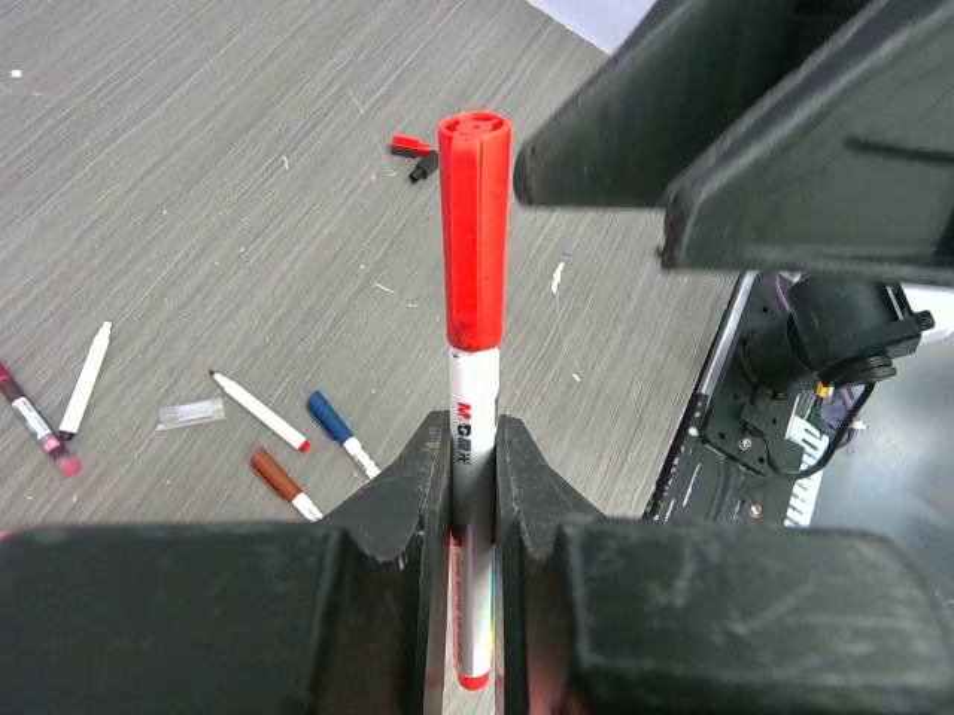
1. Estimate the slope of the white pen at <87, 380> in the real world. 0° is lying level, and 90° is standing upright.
2 degrees
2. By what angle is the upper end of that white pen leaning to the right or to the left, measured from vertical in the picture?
20 degrees right
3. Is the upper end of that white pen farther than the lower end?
yes
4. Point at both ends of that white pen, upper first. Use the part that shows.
<108, 321> and <64, 440>
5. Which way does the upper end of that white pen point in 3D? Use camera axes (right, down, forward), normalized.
[0.08, -0.91, 0.40]
